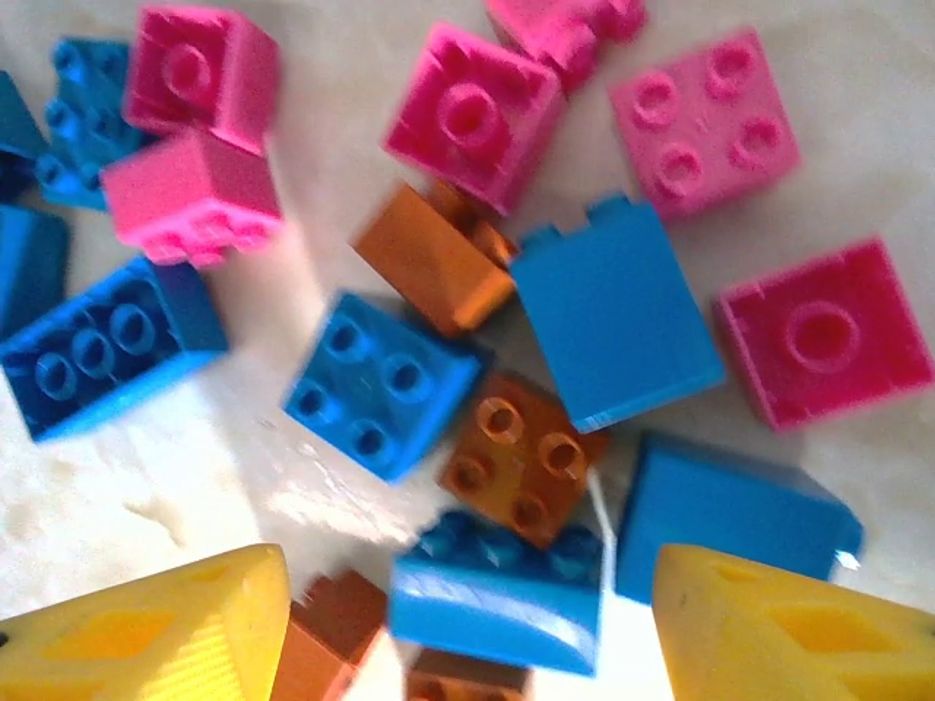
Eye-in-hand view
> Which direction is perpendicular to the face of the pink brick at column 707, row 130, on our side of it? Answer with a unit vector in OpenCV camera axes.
[-0.25, 0.06, -0.97]
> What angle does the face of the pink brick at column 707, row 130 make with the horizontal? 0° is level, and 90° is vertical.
2 degrees.
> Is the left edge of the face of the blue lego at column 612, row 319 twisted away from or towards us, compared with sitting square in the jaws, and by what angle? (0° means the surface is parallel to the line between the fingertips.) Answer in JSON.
{"direction": "away", "degrees": 16}
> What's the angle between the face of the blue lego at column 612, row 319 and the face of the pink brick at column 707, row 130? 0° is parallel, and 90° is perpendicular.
2 degrees.
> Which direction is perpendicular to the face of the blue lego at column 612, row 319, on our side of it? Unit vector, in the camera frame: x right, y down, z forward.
[-0.27, 0.04, -0.96]
